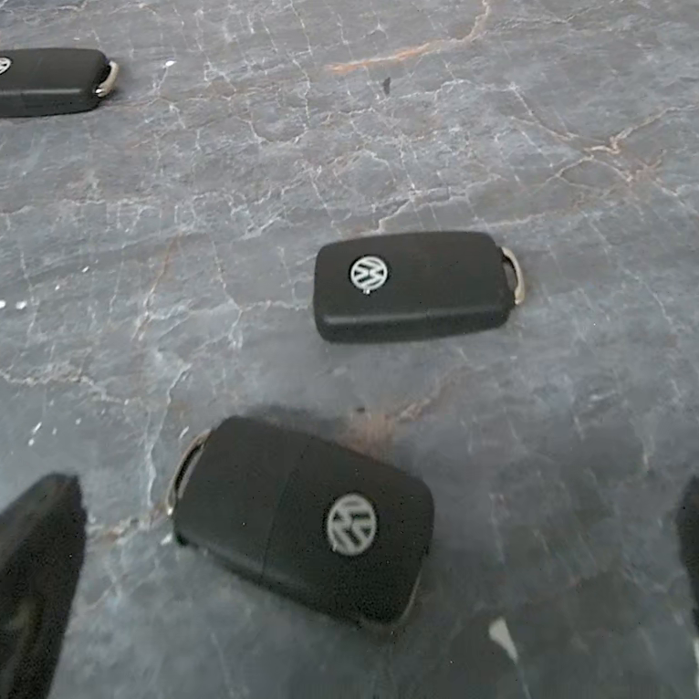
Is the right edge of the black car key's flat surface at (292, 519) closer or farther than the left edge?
closer

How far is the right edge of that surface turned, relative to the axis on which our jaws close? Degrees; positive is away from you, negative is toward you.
-3

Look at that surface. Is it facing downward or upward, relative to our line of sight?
up

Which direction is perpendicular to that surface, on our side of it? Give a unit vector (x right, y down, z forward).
[-0.10, -0.50, -0.86]

